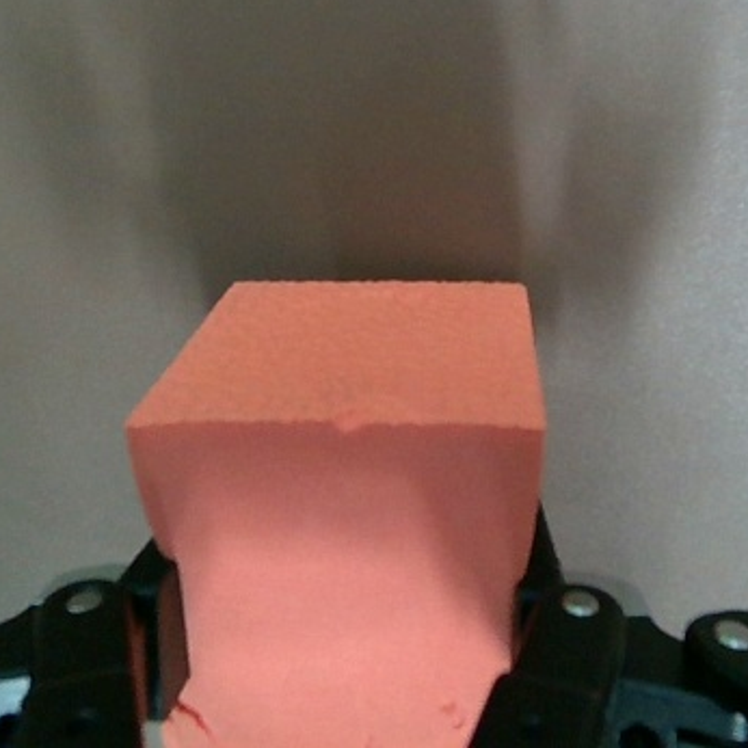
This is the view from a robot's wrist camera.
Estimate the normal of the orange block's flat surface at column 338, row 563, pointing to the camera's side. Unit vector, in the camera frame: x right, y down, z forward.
[-0.10, 0.43, -0.90]

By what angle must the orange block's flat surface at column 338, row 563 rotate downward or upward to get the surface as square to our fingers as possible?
turn it 11 degrees up

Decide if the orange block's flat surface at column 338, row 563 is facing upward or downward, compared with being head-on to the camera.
down

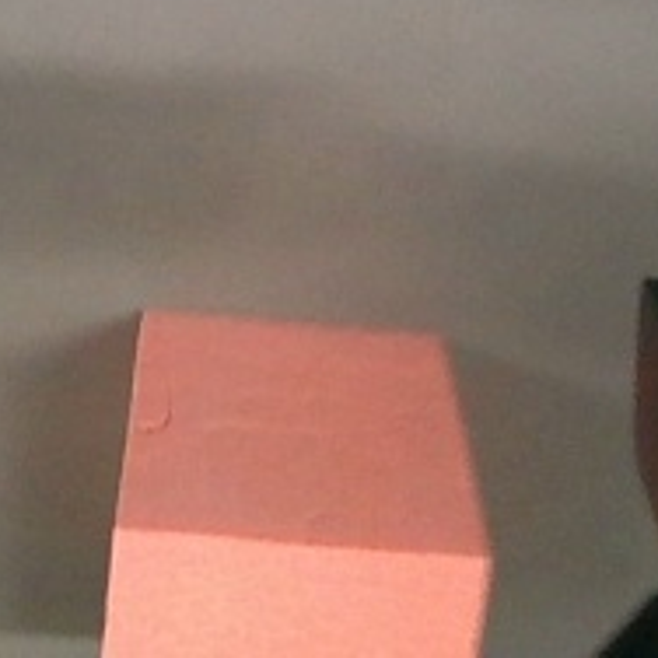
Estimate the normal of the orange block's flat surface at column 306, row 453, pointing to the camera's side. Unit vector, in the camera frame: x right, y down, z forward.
[0.15, -0.86, -0.49]

